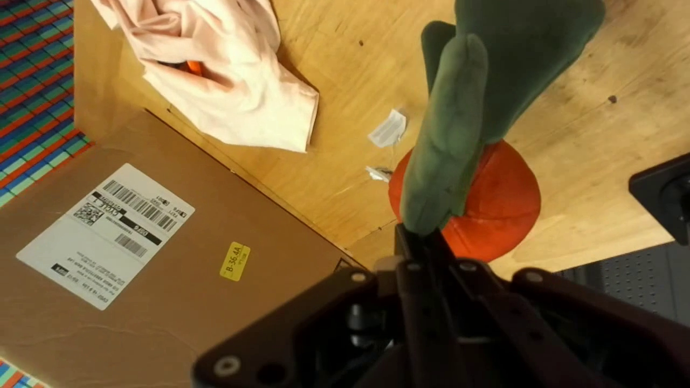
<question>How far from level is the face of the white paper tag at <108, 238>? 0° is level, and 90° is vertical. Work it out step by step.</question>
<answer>Normal (right, down, forward): x=0.47, y=-0.47, z=-0.75
Up: x=-0.41, y=0.67, z=-0.62
Result: 88 degrees</answer>
